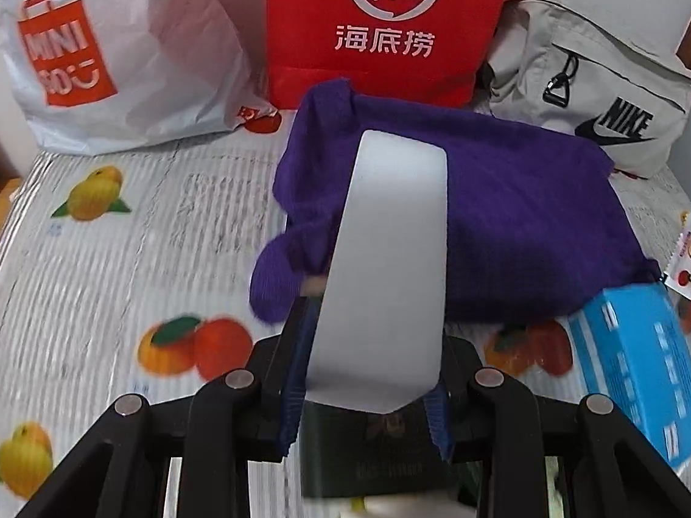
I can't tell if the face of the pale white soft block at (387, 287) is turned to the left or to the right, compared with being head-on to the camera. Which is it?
right
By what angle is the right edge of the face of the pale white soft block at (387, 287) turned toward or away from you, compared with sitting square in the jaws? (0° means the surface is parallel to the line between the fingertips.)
13° away
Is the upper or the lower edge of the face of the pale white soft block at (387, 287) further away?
upper
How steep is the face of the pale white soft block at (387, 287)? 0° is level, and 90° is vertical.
6°
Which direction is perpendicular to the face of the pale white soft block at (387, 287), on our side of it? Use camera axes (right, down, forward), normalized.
[0.20, -0.49, -0.85]
